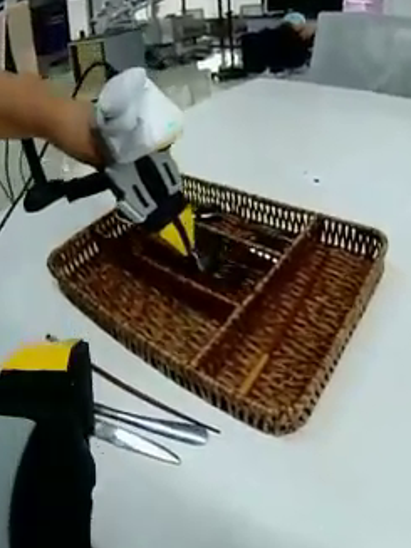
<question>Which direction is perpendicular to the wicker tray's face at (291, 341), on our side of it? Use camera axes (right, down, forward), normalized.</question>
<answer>[-0.16, -0.72, -0.68]</answer>
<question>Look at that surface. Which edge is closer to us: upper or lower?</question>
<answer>Lower</answer>
